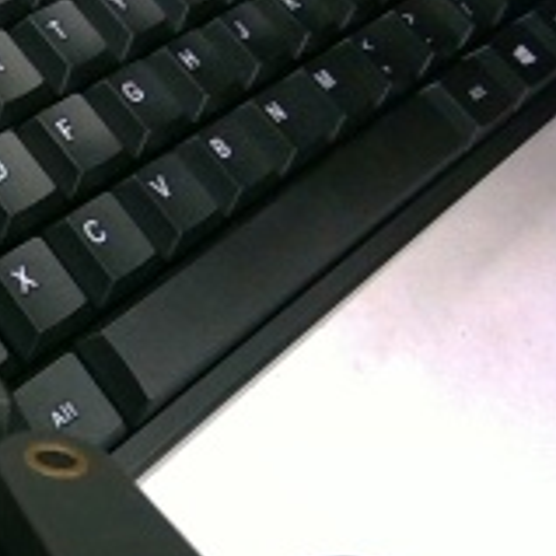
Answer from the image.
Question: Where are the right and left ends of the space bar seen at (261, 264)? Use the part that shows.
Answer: (456, 106) and (104, 393)

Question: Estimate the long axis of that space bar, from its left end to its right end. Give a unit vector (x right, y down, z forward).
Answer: (0.48, -0.47, 0.74)

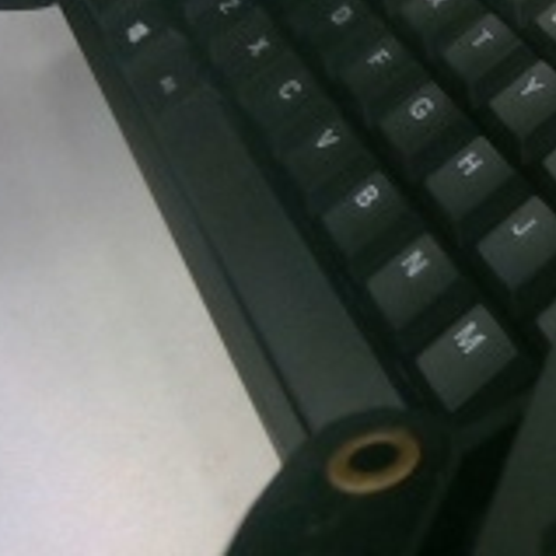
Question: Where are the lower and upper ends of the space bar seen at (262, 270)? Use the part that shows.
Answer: (342, 437) and (181, 99)

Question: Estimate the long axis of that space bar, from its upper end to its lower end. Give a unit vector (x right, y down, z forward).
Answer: (0.34, 0.72, -0.60)

